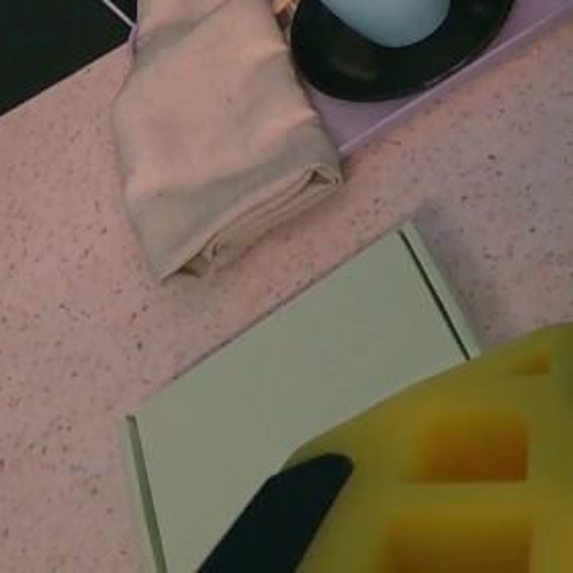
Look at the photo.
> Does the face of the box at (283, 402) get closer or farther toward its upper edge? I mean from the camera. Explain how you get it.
Normal (right, down, forward): x=-0.53, y=-0.38, z=-0.76
Result: farther
